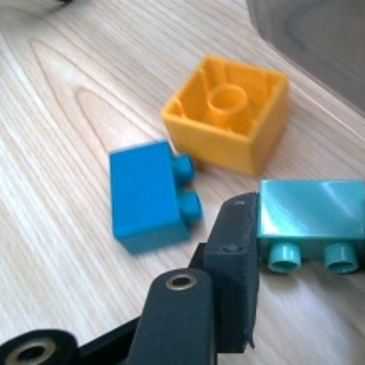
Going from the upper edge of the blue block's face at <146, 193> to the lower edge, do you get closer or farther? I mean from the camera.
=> closer
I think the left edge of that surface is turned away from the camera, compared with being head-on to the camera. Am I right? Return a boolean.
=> true
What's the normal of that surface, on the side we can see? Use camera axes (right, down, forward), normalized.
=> (-0.27, -0.54, -0.79)
